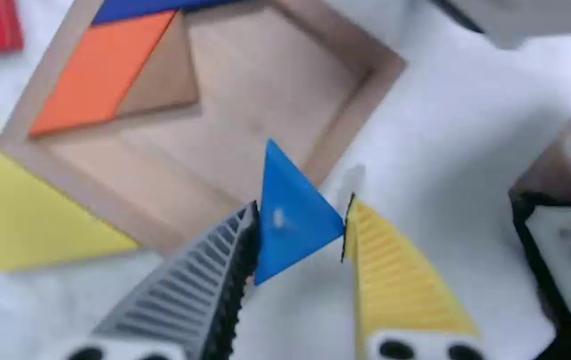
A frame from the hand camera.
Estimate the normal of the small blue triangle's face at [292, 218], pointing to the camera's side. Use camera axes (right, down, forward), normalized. (0.30, 0.10, -0.95)
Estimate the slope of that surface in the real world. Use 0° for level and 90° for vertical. 21°
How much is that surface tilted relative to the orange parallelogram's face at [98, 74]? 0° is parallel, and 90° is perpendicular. 22°
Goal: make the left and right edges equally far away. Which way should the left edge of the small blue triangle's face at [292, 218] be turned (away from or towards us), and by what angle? turn it 19° away from us
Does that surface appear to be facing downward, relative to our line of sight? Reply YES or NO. YES
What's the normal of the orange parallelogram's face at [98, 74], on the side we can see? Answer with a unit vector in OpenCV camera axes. (-0.07, 0.21, -0.97)
